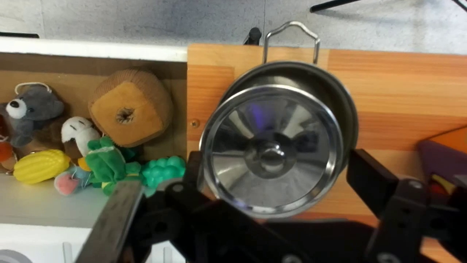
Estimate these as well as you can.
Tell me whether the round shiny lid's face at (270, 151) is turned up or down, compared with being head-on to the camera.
down
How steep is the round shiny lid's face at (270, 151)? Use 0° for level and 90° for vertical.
3 degrees
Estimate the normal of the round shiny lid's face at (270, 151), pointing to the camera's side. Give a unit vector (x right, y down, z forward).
x=-0.04, y=0.26, z=-0.97
